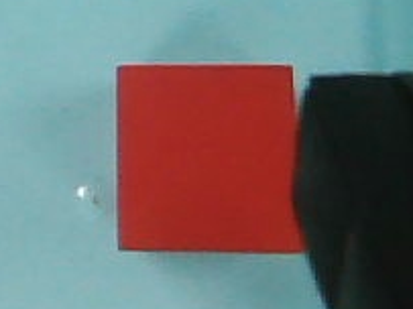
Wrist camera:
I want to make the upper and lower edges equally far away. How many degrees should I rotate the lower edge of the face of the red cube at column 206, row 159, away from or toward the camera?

Turn it away from the camera by 5°

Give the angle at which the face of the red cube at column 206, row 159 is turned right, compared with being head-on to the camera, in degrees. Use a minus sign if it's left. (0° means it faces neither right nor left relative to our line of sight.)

3

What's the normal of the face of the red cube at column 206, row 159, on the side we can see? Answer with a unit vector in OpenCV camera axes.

x=0.06, y=-0.09, z=-0.99

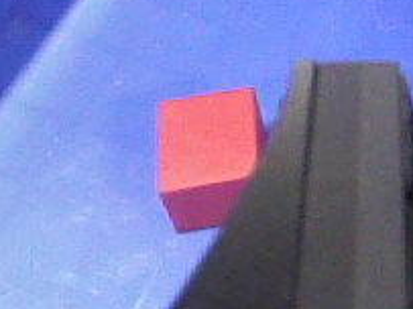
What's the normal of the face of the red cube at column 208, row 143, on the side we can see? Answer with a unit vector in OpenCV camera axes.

x=-0.16, y=-0.50, z=-0.85

